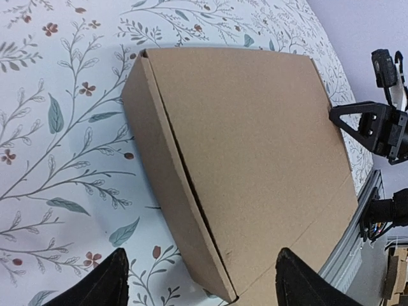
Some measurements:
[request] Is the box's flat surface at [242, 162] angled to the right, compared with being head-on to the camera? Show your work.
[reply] Normal (right, down, forward): (0.52, -0.20, -0.83)
Result: yes
